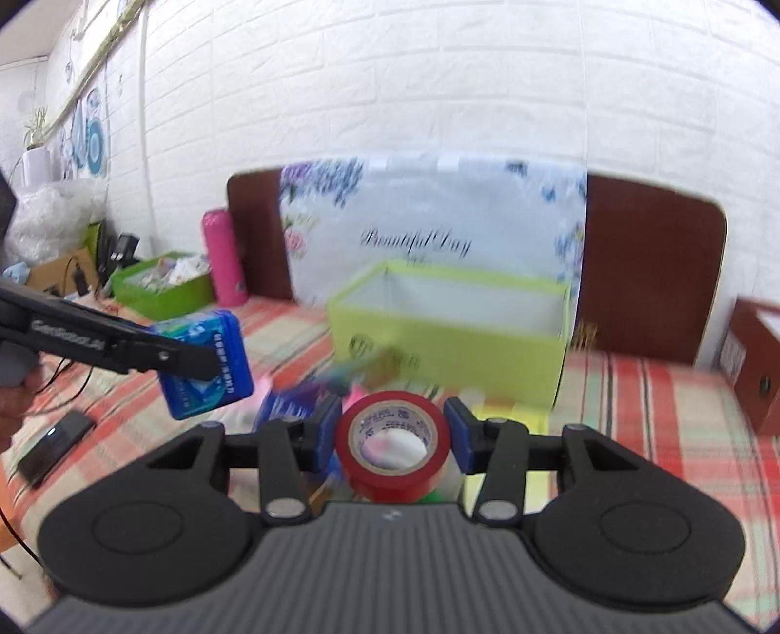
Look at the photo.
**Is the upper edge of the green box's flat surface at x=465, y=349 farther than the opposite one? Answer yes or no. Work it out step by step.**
Normal (right, down, forward): [-0.44, 0.45, -0.78]
Result: no

